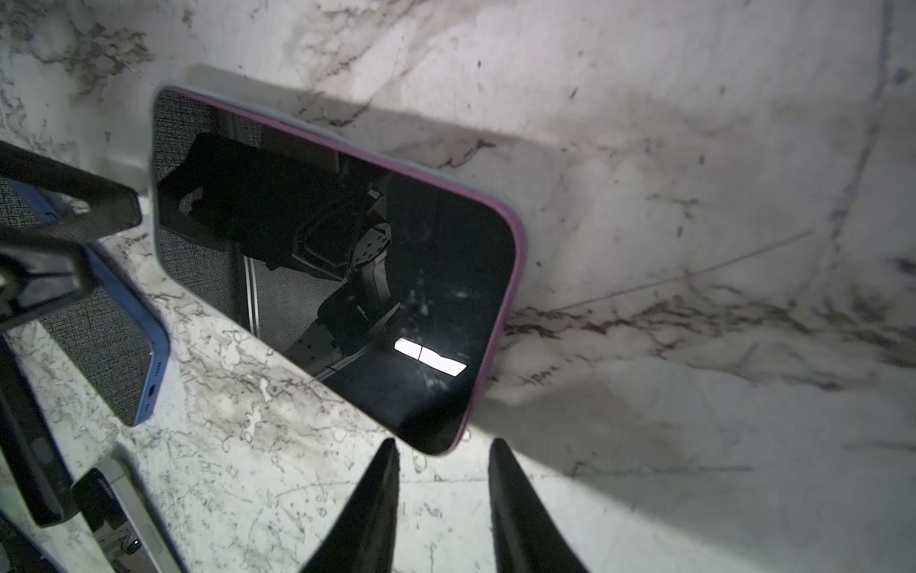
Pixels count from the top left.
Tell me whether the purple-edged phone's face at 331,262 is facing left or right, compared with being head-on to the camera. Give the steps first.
Normal (right, down, forward): [-0.36, 0.24, -0.90]
Result: Left
